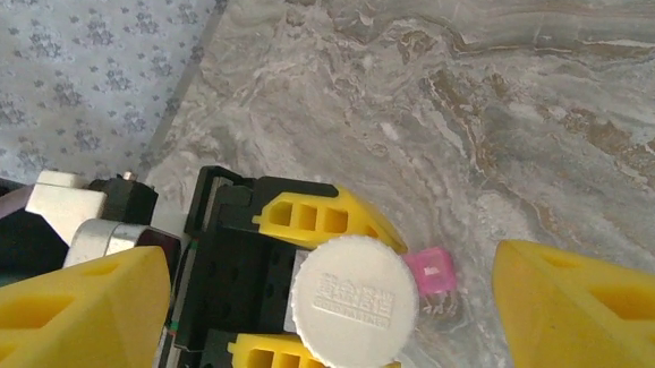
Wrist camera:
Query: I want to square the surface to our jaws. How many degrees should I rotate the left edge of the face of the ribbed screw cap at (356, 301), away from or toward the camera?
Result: turn it 6° toward the camera
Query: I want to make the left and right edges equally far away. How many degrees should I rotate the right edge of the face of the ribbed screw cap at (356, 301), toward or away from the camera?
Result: turn it 3° away from the camera
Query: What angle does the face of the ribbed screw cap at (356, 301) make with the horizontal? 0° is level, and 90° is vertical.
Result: 27°
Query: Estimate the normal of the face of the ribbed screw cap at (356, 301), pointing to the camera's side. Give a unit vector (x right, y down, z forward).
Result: (-0.11, -0.24, -0.96)
